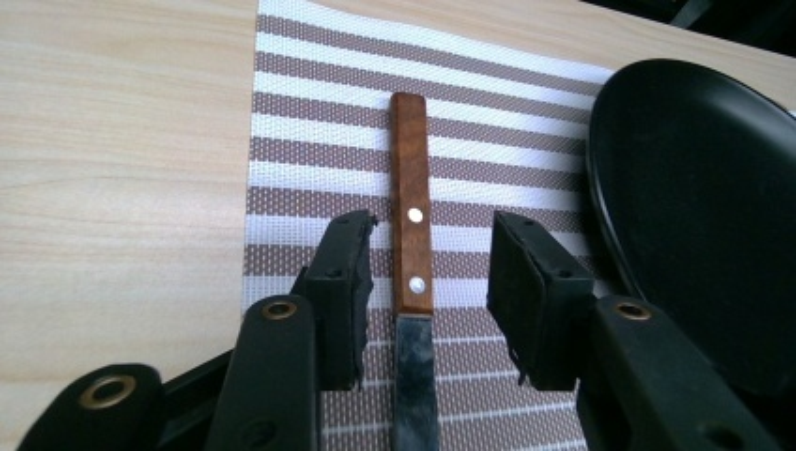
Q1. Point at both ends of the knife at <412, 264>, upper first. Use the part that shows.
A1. <409, 92> and <414, 450>

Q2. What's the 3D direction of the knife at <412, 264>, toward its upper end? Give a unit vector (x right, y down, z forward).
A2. x=0.00, y=-0.91, z=0.41

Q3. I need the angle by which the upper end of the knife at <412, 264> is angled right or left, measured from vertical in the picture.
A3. left by 1 degree

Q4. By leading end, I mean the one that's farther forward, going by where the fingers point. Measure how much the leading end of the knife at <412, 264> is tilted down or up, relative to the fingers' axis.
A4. up by 48 degrees

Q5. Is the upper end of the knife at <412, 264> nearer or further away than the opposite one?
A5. further away

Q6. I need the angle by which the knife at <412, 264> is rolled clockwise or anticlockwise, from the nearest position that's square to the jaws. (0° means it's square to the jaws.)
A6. 0 degrees

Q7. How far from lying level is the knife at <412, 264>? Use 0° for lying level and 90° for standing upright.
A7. 2 degrees

